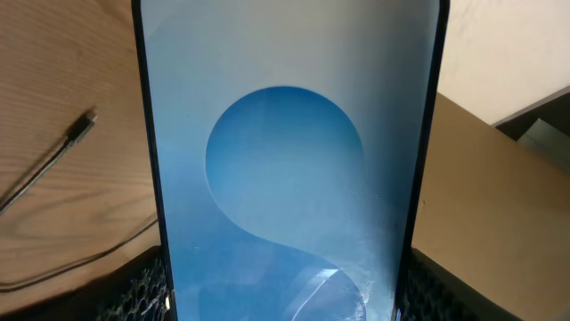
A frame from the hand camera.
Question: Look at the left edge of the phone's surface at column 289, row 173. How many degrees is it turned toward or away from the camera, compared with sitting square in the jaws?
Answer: Away from the camera by 1 degree.

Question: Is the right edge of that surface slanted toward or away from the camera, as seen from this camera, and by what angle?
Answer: 0 degrees.

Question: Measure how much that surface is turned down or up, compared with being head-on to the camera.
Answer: Down by 18 degrees.

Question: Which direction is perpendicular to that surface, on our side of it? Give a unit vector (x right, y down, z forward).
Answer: (-0.02, 0.27, -0.96)

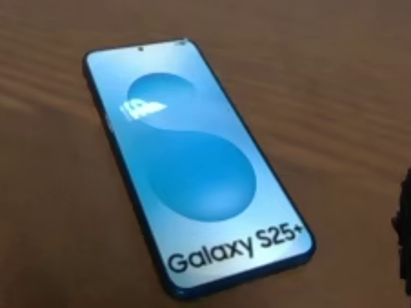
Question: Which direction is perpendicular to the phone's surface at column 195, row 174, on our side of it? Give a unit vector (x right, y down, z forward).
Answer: (0.18, -0.65, -0.74)

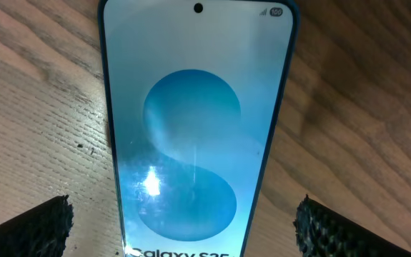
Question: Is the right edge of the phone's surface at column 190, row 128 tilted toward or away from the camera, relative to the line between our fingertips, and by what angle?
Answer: Toward the camera by 1 degree.

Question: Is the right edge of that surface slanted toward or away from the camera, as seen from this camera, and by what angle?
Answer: 0 degrees.

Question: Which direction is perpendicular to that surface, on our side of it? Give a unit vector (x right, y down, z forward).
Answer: (0.06, 0.43, -0.90)

